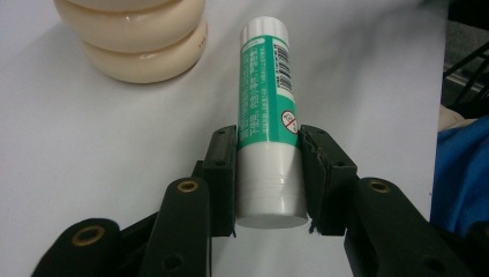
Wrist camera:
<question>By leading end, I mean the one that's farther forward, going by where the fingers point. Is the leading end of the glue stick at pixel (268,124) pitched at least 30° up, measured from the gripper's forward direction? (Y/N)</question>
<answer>Y</answer>
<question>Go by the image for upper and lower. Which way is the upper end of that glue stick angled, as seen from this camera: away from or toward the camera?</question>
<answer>away</answer>
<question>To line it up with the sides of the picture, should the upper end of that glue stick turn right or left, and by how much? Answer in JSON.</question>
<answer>{"turn": "right", "degrees": 3}</answer>
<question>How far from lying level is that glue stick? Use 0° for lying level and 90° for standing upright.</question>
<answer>0°</answer>
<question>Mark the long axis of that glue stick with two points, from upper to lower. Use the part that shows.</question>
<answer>(262,17) and (272,227)</answer>
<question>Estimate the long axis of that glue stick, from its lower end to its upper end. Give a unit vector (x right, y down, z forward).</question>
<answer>[0.00, -0.89, 0.45]</answer>
